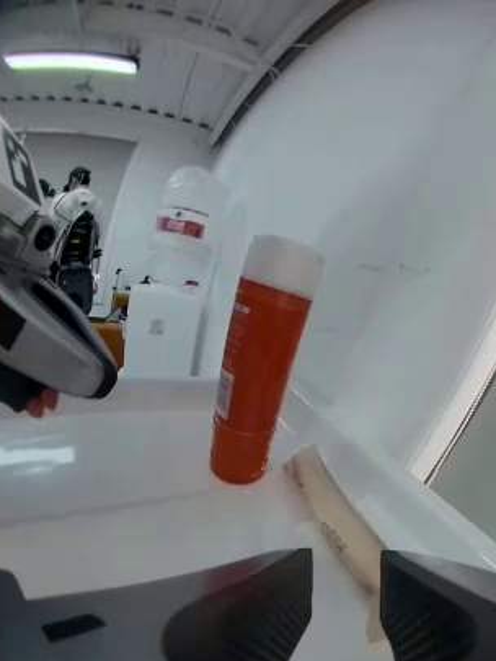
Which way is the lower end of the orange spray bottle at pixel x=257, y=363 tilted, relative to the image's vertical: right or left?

Left.

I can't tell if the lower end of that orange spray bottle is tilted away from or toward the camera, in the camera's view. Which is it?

Away.

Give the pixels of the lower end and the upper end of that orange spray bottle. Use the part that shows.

x=234, y=484 and x=293, y=241

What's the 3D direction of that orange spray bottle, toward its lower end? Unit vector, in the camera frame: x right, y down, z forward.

[-0.23, 0.95, 0.23]

